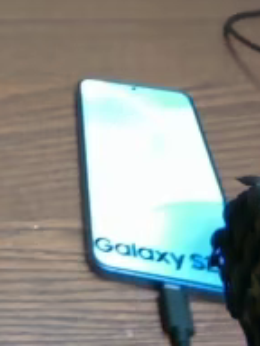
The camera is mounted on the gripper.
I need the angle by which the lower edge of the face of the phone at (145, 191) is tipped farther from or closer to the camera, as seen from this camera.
Closer by 46°.
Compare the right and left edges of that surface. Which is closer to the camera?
Left.
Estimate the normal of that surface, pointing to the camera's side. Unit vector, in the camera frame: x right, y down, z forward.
[0.25, -0.71, -0.66]
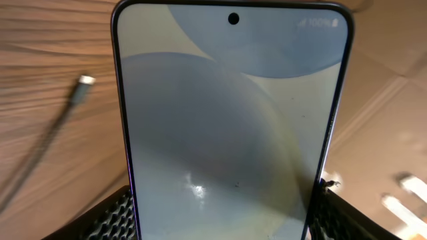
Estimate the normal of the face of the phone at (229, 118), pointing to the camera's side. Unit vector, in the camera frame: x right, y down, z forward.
[-0.04, 0.33, -0.94]
